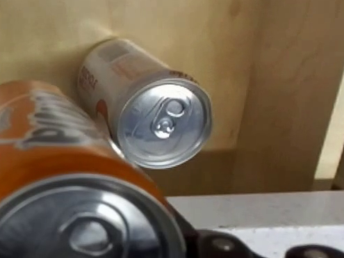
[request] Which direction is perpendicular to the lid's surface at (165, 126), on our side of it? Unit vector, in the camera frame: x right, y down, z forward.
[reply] x=0.37, y=0.25, z=-0.89
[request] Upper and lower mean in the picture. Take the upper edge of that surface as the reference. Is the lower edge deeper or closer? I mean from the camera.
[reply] deeper
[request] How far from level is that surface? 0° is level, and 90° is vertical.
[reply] 6°
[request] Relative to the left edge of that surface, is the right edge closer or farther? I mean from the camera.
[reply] farther
